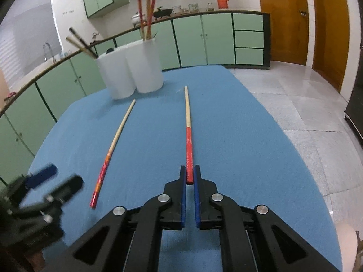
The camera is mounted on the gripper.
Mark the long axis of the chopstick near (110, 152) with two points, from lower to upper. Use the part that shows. (92, 208) and (135, 99)
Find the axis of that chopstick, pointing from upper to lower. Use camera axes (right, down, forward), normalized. [-0.01, 0.70, -0.72]
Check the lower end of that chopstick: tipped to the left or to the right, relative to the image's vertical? to the left
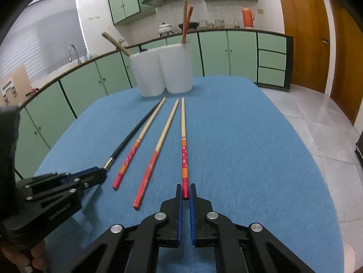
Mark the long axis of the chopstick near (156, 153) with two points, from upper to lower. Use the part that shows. (179, 99) and (135, 209)
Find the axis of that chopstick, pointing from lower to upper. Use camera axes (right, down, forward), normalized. [0.17, -0.63, 0.76]
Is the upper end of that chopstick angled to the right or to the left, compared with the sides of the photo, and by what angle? 22° to the right
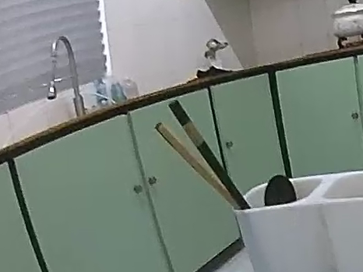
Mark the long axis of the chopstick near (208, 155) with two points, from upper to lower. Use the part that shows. (171, 100) and (246, 209)
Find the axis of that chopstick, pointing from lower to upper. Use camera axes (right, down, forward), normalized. [-0.57, -0.78, -0.26]
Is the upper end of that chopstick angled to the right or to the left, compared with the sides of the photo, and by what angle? 34° to the left
